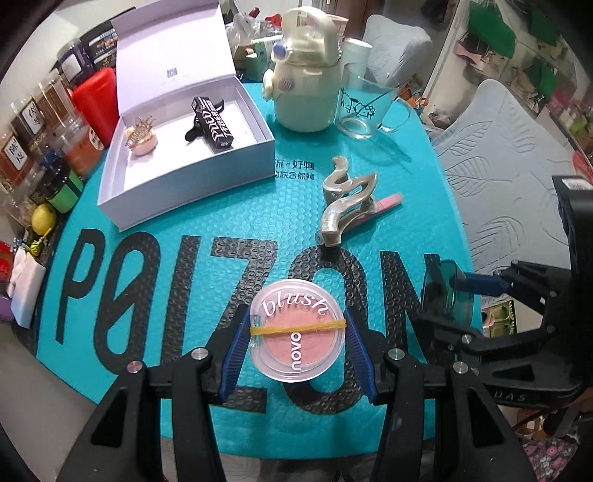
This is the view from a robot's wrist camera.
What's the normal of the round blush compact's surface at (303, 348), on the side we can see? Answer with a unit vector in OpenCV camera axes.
[0.02, -0.31, -0.95]
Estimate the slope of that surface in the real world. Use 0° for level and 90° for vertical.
9 degrees
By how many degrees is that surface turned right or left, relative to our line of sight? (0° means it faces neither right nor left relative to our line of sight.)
right by 3 degrees
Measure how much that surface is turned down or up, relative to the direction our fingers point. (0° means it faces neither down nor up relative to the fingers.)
up by 31 degrees
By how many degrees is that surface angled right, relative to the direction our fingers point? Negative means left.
0
